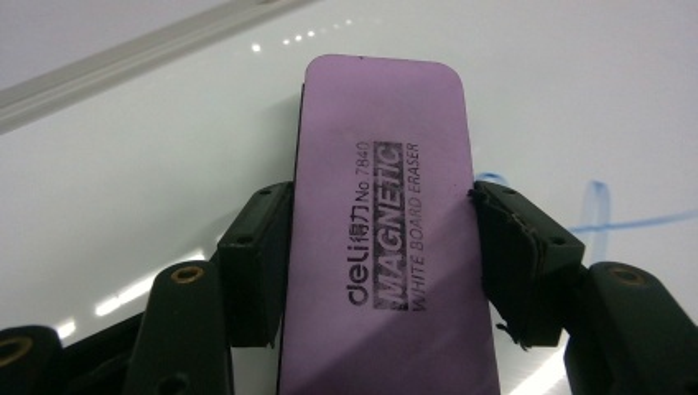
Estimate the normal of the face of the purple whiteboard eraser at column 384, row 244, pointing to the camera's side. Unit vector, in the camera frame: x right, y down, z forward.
(0.08, -0.36, -0.93)
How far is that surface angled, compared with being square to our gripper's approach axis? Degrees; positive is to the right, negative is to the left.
6
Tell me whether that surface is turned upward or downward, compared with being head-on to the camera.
Up.
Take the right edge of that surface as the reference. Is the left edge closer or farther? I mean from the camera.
Closer.
